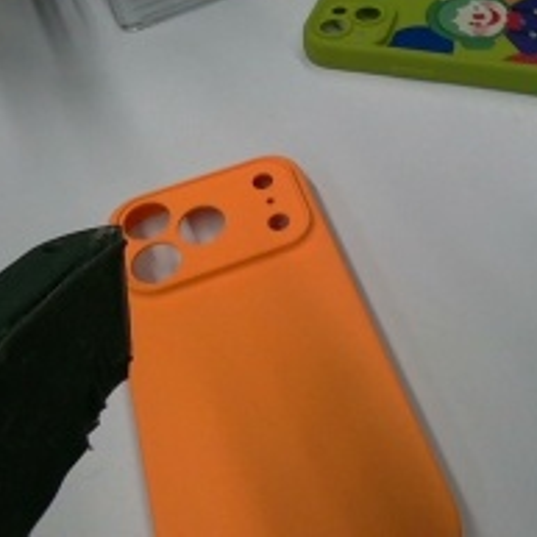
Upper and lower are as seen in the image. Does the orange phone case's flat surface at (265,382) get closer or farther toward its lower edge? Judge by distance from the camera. closer
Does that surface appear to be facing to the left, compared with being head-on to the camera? yes
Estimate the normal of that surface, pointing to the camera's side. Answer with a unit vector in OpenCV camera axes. [-0.17, -0.51, -0.85]
